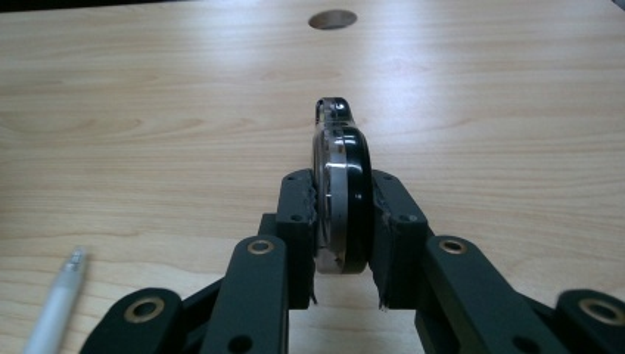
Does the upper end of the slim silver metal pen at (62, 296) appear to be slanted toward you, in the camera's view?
No.

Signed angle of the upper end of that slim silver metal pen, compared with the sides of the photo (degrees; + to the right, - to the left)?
22

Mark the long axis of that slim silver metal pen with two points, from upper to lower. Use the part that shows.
(82, 247) and (38, 353)

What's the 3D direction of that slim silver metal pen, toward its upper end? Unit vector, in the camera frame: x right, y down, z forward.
(-0.14, -0.72, 0.68)

